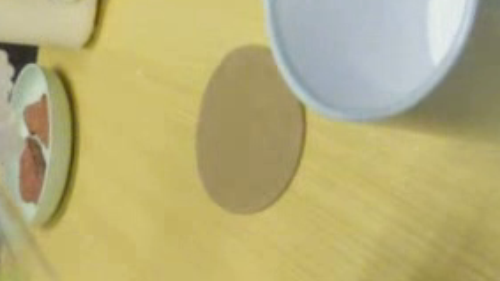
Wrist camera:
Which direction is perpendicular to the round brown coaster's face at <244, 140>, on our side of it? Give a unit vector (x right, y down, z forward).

x=-0.77, y=-0.05, z=-0.64

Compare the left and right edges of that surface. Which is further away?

The left edge

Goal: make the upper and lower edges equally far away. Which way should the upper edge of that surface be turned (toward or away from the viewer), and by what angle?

Turn it toward the viewer by 5 degrees

